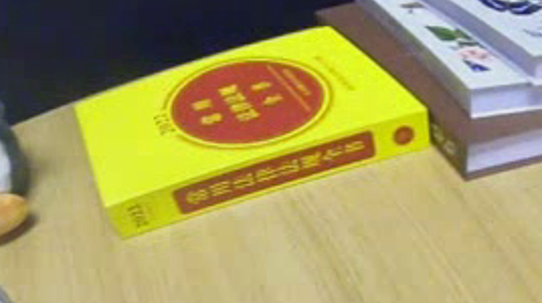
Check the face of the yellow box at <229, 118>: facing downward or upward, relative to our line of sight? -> up
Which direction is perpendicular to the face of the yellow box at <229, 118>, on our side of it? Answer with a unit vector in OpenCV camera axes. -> (-0.18, -0.76, -0.62)
